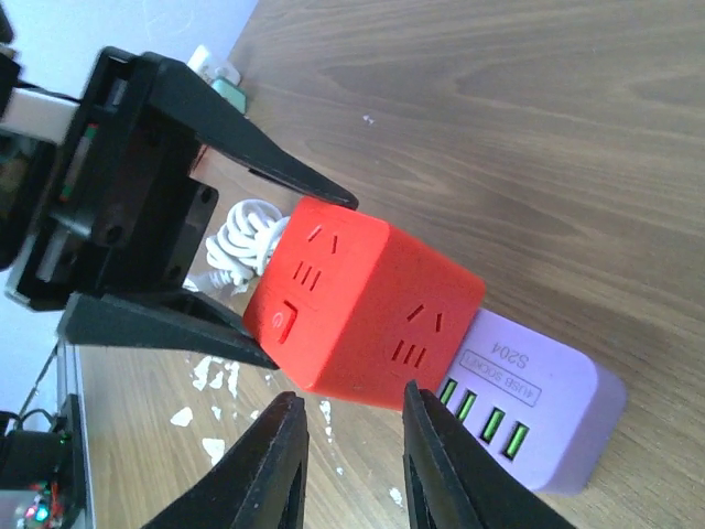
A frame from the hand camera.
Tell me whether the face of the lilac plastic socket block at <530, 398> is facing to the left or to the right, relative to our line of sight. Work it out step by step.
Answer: Normal (right, down, forward): [-0.67, -0.35, -0.65]
Result: To the left
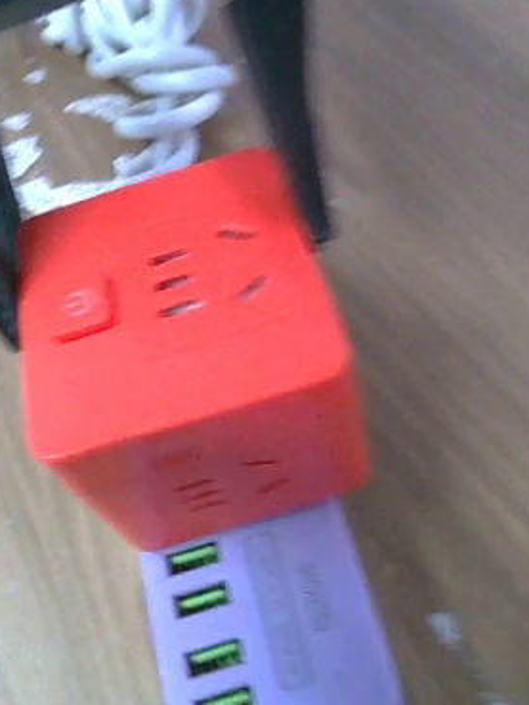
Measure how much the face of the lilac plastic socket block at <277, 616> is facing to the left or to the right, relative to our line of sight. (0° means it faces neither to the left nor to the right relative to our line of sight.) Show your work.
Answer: Normal (right, down, forward): [-0.11, -0.45, -0.89]
Result: 5° to the left
